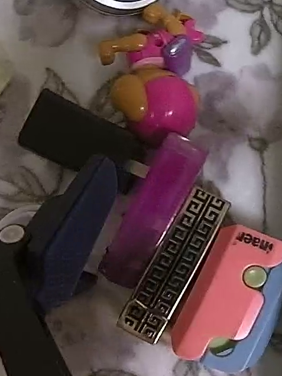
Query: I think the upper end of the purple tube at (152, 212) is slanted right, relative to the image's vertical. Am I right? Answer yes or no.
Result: yes
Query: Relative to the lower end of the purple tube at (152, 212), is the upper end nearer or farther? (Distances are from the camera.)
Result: nearer
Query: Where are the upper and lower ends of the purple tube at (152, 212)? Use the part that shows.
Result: (190, 140) and (114, 282)
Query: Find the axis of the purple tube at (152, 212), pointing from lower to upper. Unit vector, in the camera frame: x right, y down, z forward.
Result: (0.44, -0.83, -0.34)
